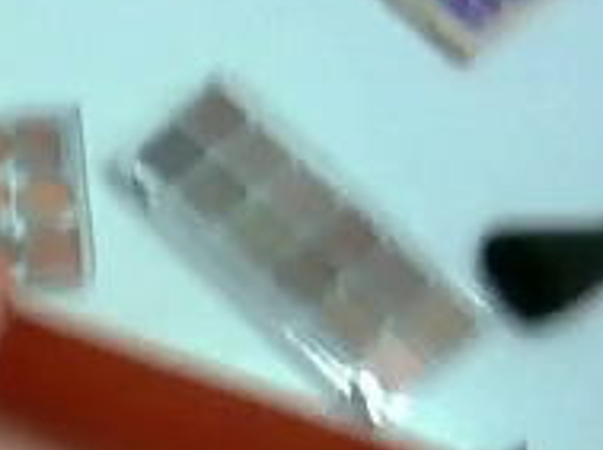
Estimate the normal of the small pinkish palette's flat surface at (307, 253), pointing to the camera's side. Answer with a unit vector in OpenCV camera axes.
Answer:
(0.34, -0.40, -0.85)
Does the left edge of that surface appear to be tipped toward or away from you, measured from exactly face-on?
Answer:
toward me
